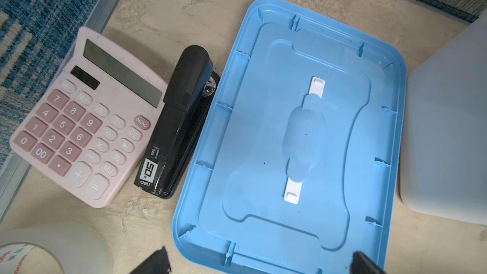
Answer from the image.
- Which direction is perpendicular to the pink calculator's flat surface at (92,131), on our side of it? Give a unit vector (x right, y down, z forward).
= [-0.02, -0.16, -0.99]
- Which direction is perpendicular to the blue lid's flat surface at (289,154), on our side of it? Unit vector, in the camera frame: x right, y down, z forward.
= [0.05, -0.28, -0.96]
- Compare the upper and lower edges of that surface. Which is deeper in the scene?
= upper
